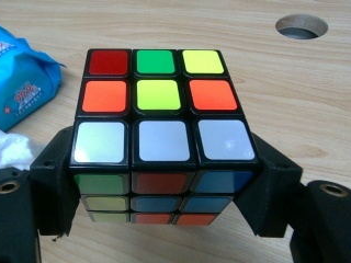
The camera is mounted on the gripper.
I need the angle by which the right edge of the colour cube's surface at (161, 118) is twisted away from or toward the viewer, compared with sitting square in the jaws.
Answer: toward the viewer by 1 degree
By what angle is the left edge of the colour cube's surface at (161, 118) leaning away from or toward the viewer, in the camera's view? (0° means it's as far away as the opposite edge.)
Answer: toward the viewer by 8 degrees
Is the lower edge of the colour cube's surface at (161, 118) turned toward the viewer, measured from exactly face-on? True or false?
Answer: true
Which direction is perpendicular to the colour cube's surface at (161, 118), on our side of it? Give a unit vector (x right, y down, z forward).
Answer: [0.16, -0.52, -0.84]
